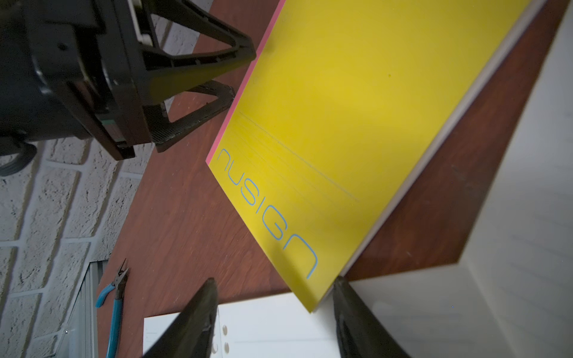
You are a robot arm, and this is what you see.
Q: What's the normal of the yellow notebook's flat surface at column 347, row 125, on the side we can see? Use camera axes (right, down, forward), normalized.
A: [-0.61, -0.17, -0.78]
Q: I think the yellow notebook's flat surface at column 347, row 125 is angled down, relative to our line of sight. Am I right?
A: No
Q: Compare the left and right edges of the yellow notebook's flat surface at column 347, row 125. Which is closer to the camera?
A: Right
